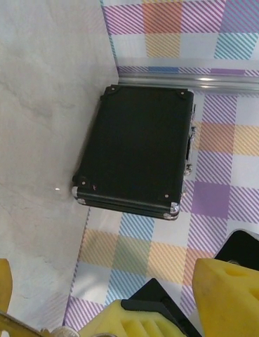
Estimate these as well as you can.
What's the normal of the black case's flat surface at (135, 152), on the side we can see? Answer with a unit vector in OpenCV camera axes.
[-0.09, -0.51, -0.86]
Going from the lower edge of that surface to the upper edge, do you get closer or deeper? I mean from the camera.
deeper
